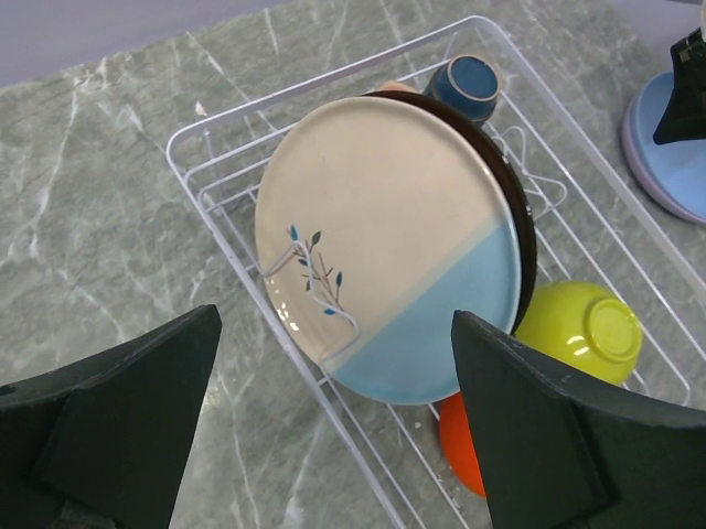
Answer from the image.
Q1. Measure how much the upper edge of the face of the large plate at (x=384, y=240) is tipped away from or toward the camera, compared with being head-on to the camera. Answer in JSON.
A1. {"direction": "toward", "degrees": 14}

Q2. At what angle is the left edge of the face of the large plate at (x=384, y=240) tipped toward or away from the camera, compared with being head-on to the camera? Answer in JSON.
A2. {"direction": "away", "degrees": 33}

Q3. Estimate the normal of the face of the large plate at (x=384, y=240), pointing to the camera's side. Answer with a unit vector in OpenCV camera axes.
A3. [-0.59, 0.24, -0.77]

